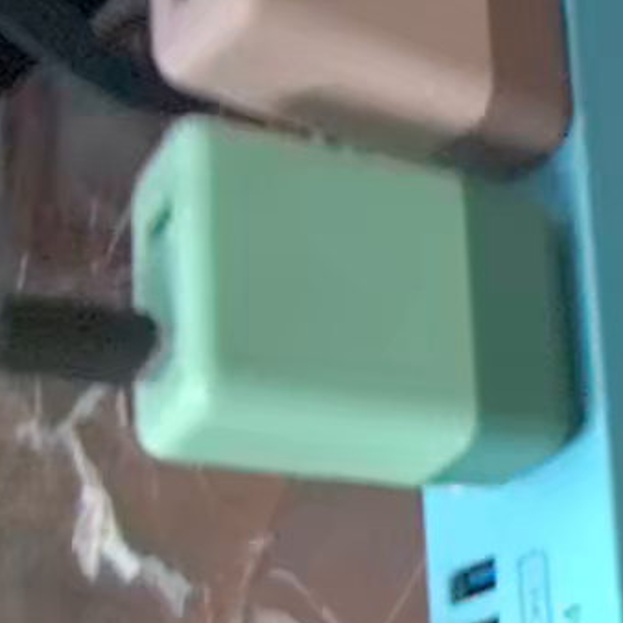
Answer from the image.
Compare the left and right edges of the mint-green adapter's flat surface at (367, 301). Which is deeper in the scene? The right edge
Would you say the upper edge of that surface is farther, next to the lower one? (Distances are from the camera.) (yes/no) Yes
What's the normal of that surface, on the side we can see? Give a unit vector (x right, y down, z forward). x=0.30, y=-0.36, z=-0.89
